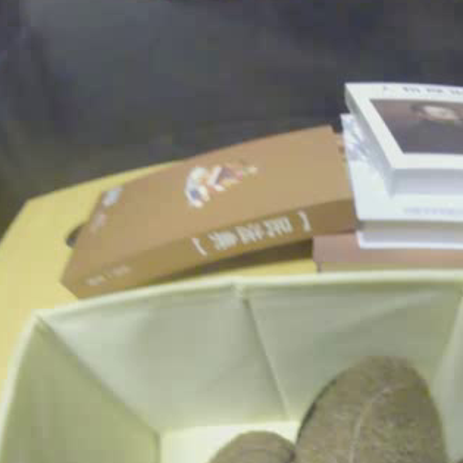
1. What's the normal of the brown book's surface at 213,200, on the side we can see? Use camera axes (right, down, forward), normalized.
[-0.36, -0.76, -0.54]
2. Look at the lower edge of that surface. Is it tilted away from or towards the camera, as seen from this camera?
Towards
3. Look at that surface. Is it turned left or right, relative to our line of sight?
Left
